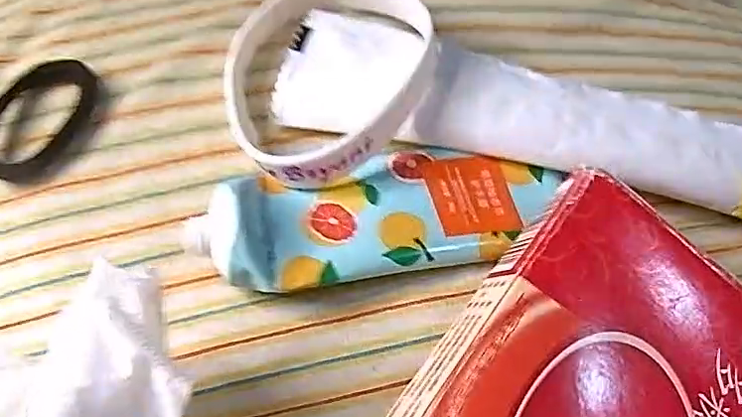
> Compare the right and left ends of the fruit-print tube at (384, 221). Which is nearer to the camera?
Left.
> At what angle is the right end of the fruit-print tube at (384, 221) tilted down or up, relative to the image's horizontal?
11 degrees up.
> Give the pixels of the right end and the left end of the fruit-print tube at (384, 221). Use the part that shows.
(565, 191) and (205, 259)
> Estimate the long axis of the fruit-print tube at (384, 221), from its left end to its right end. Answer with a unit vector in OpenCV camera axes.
[0.94, -0.17, 0.29]
